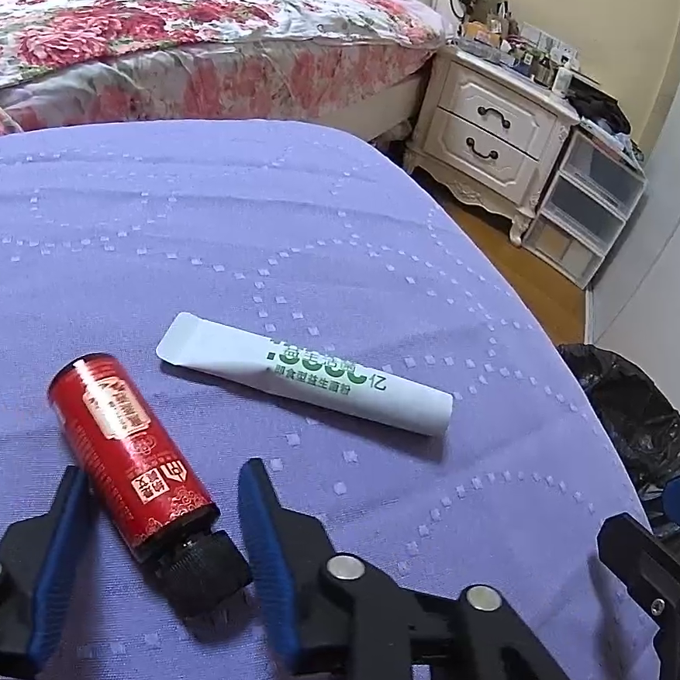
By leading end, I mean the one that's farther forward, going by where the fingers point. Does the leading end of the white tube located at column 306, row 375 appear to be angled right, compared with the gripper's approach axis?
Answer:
No
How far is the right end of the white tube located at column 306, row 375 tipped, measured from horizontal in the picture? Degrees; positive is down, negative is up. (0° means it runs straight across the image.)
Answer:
17
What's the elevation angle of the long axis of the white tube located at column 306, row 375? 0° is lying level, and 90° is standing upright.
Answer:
6 deg
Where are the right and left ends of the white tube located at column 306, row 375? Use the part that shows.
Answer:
column 449, row 420 and column 160, row 332
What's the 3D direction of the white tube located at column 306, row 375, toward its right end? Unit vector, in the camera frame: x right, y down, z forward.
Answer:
x=0.96, y=0.27, z=0.01
